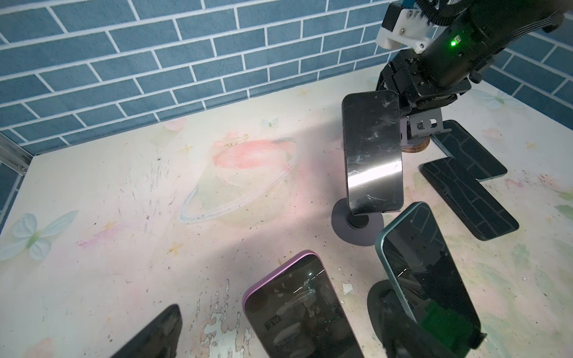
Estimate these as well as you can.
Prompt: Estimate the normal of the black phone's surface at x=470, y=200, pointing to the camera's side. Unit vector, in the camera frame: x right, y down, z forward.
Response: (-0.01, -0.62, -0.79)

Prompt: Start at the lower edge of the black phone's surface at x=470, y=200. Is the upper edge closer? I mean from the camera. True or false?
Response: False.

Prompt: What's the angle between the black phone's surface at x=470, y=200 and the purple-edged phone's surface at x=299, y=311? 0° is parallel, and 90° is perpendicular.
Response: 40°.

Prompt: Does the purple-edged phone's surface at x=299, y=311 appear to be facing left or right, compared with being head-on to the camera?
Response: Right.

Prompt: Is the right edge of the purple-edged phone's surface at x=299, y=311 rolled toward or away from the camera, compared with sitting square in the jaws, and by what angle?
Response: Away from the camera by 16°.

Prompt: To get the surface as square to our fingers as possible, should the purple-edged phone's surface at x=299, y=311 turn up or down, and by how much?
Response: Turn it down by 25°.

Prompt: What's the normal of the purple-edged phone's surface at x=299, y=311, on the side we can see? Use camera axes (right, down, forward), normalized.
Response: (0.33, -0.05, -0.94)

